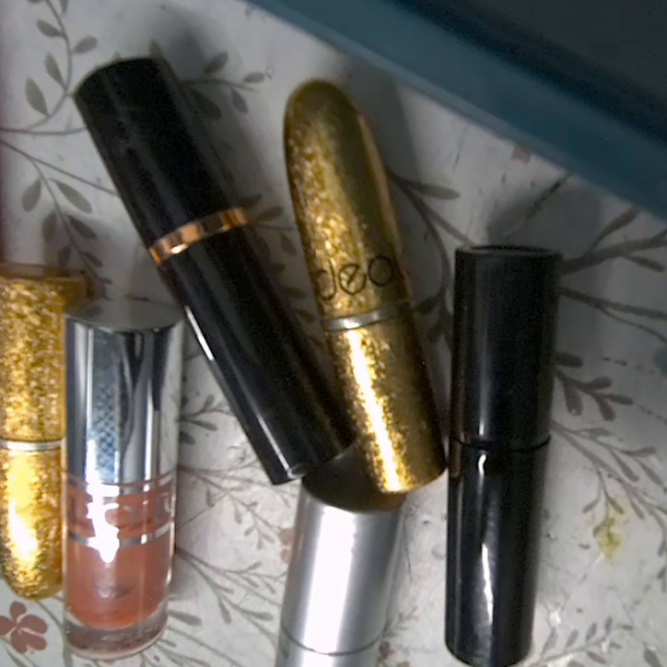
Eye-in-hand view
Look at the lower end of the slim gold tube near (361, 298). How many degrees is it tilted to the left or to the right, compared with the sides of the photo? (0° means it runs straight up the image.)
To the right by 14°
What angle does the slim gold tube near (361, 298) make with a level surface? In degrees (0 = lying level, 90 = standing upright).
1°
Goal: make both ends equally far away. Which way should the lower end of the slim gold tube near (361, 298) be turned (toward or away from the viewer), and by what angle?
Turn it toward the viewer by 4°
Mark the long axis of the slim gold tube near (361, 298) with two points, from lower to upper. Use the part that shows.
(408, 491) and (308, 82)
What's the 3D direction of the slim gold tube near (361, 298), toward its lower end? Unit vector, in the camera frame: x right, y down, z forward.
[0.25, 0.96, 0.10]
